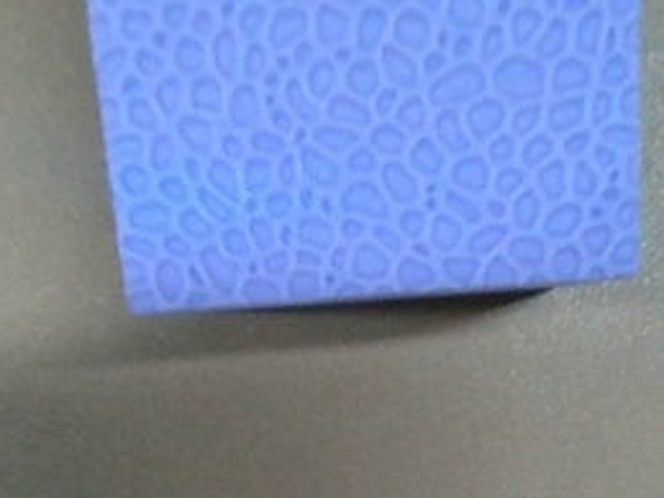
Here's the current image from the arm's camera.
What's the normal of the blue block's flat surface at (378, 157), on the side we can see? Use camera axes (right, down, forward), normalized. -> [-0.06, -0.03, -1.00]
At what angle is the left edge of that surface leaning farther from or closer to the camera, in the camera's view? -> 1° farther from the camera
